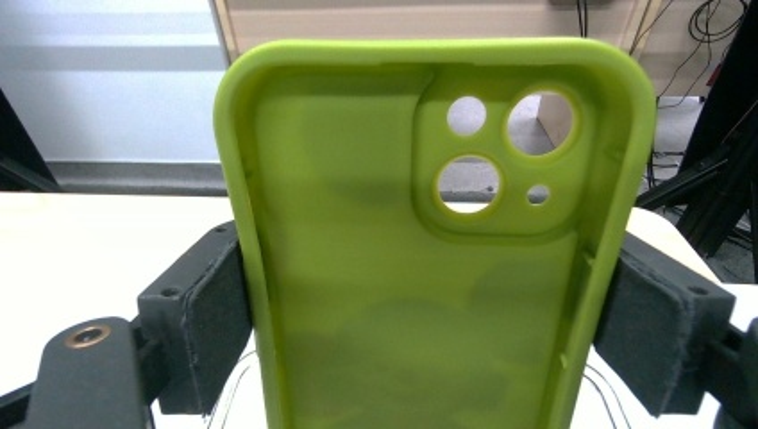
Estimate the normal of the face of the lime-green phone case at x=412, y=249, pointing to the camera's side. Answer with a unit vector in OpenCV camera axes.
(-0.04, 0.36, -0.93)
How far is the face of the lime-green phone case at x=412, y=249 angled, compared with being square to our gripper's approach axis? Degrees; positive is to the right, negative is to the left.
-2
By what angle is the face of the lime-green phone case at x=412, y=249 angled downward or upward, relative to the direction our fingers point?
Downward by 4°
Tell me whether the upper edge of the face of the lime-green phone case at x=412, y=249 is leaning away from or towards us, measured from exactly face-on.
Towards us
